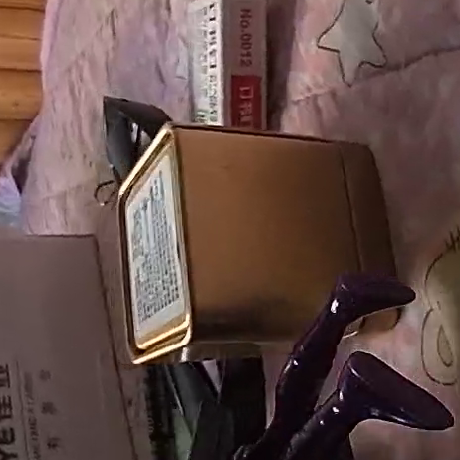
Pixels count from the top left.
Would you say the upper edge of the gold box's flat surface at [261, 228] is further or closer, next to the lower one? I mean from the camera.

further

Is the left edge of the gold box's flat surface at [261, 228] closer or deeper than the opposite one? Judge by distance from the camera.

closer

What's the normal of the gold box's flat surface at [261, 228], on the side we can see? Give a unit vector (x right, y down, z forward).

x=0.36, y=-0.31, z=-0.88

